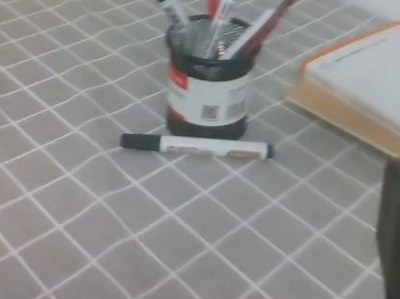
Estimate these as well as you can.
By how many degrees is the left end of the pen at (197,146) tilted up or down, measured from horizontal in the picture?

Up by 4°

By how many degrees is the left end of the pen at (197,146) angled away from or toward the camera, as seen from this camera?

Away by 2°

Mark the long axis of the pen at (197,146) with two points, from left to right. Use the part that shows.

(120,140) and (274,151)

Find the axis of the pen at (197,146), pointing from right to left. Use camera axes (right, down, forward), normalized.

x=-1.00, y=-0.07, z=0.02

